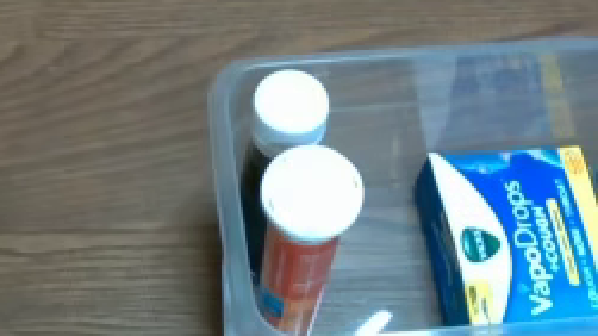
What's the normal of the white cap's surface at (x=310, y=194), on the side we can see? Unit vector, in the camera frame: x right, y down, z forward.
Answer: [0.11, -0.51, -0.85]
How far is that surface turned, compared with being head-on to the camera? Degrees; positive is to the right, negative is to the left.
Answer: 8
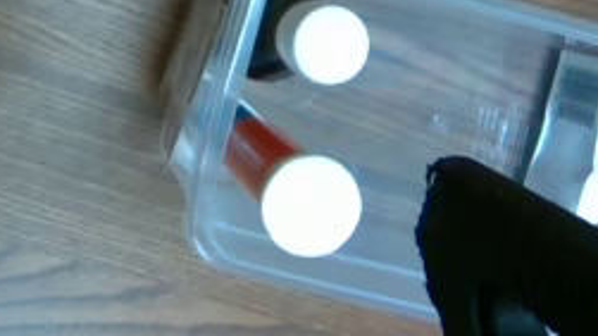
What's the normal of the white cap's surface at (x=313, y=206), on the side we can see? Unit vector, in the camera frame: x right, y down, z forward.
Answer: [0.32, 0.32, -0.89]
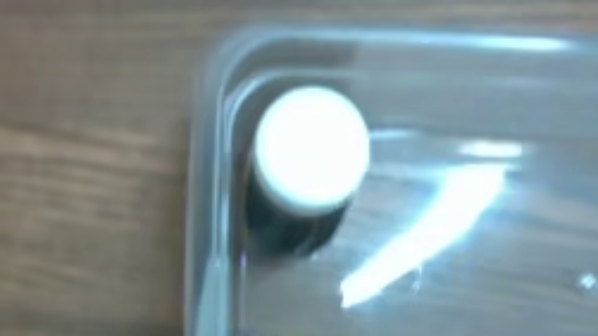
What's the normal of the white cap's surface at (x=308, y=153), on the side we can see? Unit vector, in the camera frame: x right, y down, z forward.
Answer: [0.06, -0.05, -1.00]
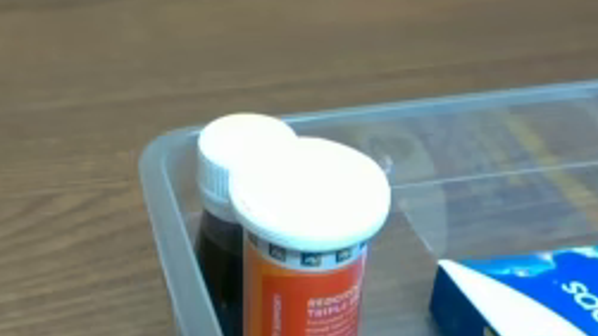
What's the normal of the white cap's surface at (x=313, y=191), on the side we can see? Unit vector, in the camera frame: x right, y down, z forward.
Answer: [0.04, -0.78, -0.62]
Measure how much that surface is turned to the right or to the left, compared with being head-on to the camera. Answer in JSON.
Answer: {"direction": "right", "degrees": 5}
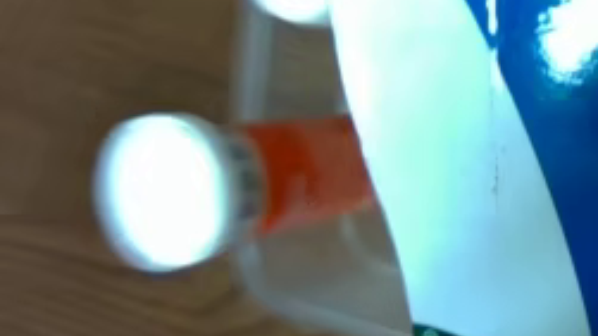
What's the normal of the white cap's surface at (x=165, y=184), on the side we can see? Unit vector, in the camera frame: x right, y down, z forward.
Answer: [-0.73, 0.11, -0.68]
